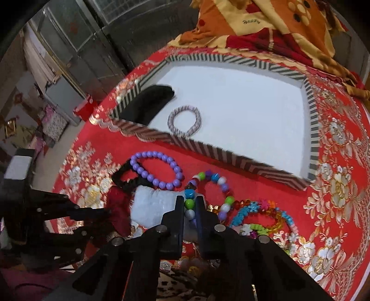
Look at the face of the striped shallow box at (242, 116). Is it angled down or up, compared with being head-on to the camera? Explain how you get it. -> Normal (right, down, forward): x=-0.26, y=-0.49, z=-0.83
Result: up
